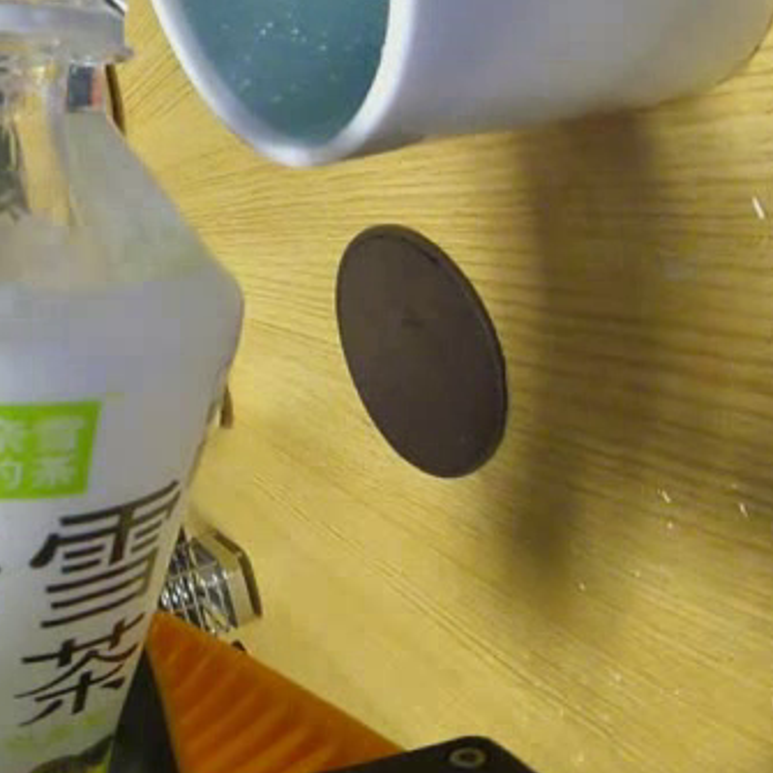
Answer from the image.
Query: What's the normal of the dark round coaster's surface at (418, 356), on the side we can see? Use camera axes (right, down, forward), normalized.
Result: [-0.73, 0.41, -0.55]
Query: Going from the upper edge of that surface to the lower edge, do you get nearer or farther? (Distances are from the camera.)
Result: farther
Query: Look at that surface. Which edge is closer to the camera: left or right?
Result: the right edge
